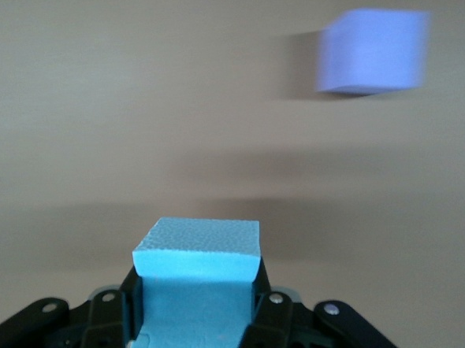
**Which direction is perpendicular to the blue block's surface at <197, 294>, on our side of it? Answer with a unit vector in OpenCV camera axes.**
(-0.02, 0.08, -1.00)

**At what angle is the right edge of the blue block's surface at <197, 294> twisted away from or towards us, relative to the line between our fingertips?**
3° towards us

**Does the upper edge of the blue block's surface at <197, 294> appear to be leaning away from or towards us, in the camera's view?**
towards us

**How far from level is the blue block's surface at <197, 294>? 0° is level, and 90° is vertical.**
8°

